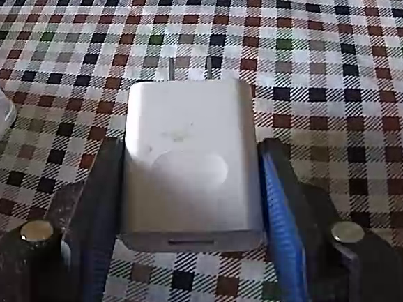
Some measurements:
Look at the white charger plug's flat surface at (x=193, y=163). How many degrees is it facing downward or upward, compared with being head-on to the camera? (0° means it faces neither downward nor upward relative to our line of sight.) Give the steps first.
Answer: Normal (right, down, forward): (-0.07, -0.43, -0.90)
Result: 24 degrees upward
